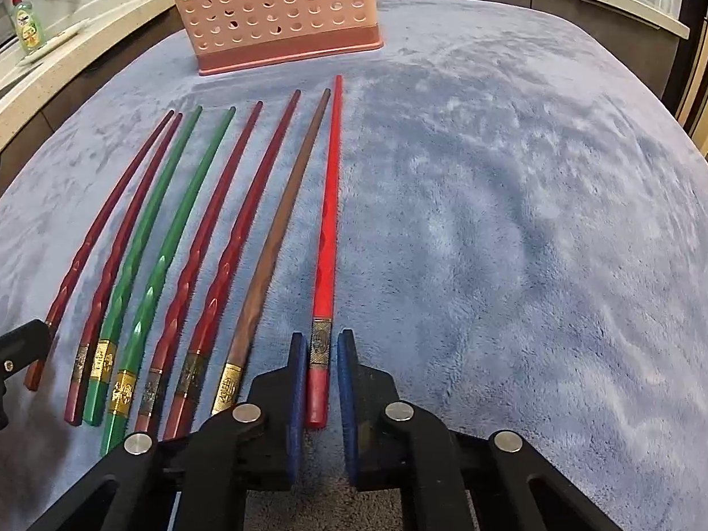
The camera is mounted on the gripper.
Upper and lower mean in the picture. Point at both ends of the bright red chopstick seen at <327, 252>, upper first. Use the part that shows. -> <338, 75> and <314, 428>
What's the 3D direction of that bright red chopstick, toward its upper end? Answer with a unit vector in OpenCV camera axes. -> x=0.01, y=-0.82, z=0.57
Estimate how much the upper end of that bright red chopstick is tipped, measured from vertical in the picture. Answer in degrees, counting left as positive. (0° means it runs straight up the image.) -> -4
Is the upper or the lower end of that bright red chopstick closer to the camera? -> Lower.
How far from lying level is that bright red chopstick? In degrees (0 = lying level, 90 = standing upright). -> 0°.
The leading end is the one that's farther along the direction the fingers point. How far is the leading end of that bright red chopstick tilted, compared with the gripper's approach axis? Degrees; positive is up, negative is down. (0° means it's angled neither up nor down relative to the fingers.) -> 39
